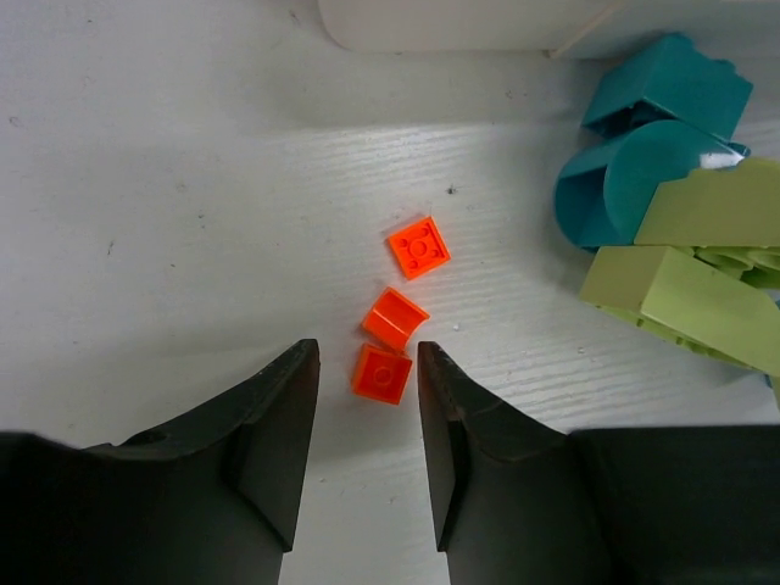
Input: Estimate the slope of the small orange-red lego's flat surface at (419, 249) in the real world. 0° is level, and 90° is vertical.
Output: 3 deg.
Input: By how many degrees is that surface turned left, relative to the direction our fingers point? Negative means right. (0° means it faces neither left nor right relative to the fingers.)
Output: -8
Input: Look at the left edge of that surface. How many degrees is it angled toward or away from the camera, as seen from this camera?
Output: 9 deg toward the camera.
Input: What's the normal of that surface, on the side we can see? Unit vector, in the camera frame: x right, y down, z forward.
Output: [0.09, 0.11, -0.99]
